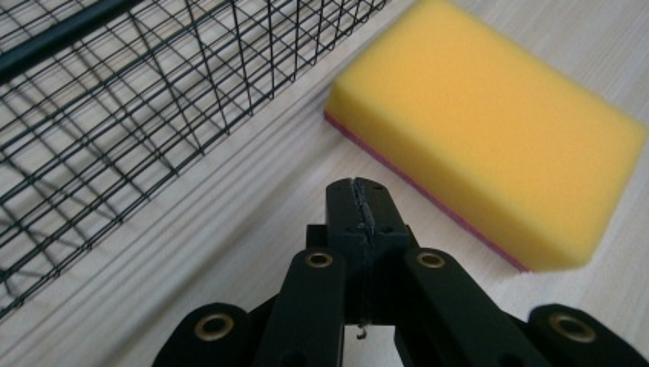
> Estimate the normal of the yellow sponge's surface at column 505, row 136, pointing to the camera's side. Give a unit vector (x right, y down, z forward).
(0.09, -0.34, -0.94)
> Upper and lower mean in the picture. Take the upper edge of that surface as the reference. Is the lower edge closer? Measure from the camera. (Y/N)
Y
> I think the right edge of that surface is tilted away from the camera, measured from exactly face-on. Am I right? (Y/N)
Y
